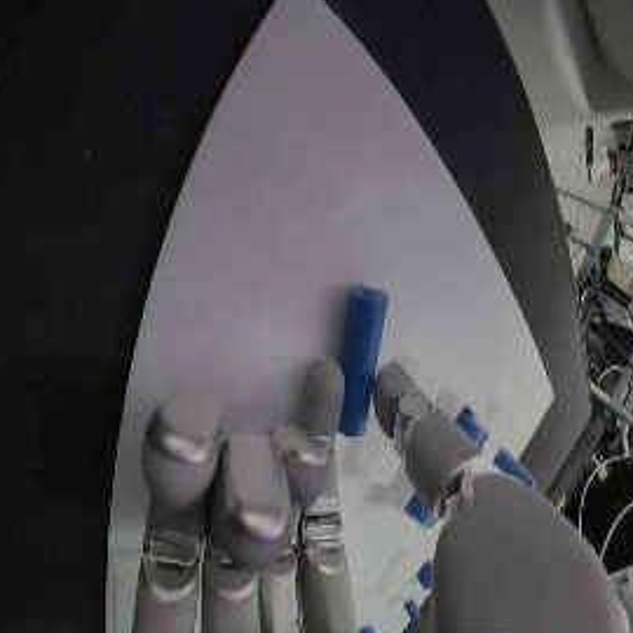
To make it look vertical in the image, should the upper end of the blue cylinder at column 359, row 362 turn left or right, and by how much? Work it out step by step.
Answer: Ends: upper column 368, row 287; lower column 351, row 435
Result: turn it left by 7°
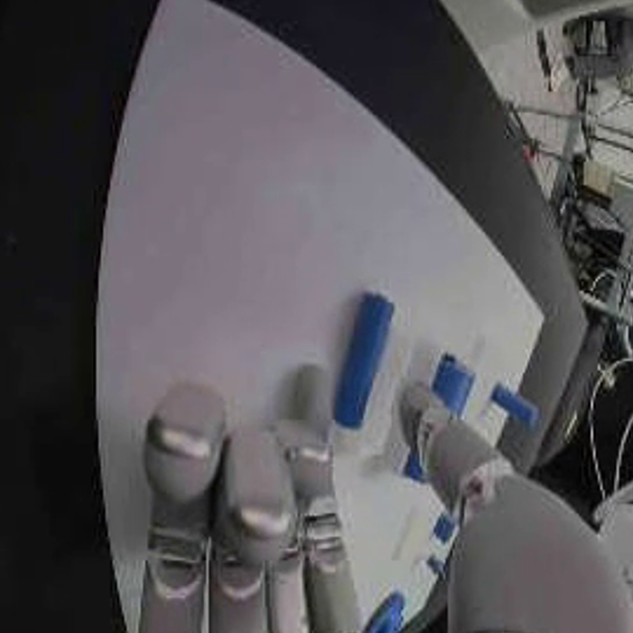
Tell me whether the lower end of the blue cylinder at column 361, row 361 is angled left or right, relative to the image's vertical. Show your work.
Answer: Ends: lower column 343, row 426; upper column 380, row 296
Result: left
